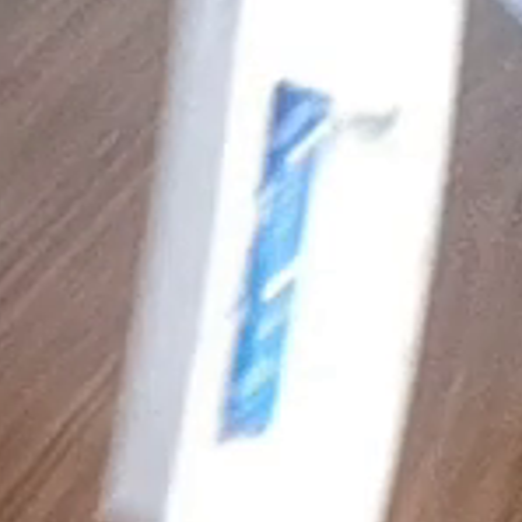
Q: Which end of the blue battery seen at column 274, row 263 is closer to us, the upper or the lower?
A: the lower end
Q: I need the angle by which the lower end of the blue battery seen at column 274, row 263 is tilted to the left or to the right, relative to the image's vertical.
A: to the left by 9 degrees
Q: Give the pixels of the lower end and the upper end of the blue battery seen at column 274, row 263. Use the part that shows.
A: column 241, row 440 and column 300, row 84
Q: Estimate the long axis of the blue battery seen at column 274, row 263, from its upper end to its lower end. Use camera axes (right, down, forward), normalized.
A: (-0.19, 0.97, -0.16)
